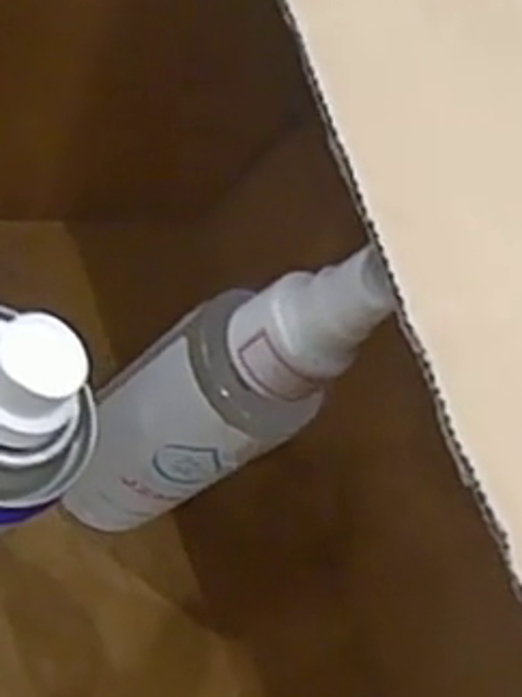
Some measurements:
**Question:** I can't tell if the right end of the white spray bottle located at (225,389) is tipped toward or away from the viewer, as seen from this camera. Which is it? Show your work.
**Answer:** Ends: right (383,261); left (70,517)
Axis, left to right (right, down, forward): x=0.62, y=-0.51, z=-0.60
Result: toward

